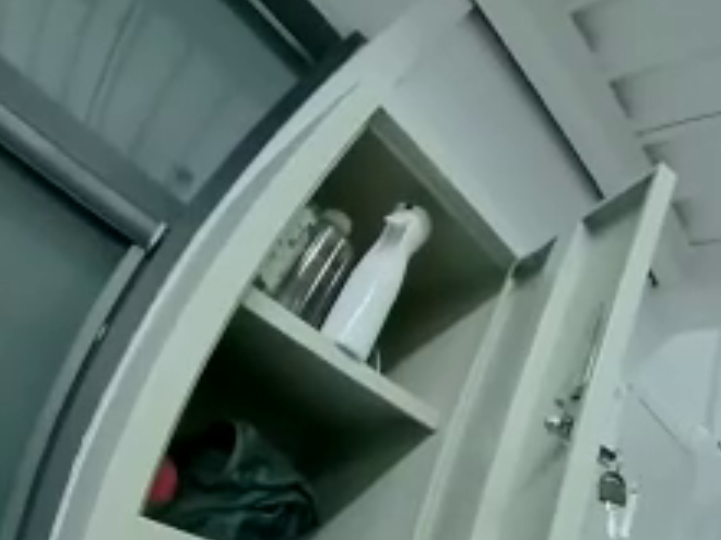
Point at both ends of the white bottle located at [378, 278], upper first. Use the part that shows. [419, 208] and [341, 350]
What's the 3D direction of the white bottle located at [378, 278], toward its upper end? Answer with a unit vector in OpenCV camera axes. x=0.43, y=-0.75, z=0.51
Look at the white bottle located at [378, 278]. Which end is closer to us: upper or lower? the lower end
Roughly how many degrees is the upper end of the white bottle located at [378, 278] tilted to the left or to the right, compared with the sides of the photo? to the right by 29 degrees
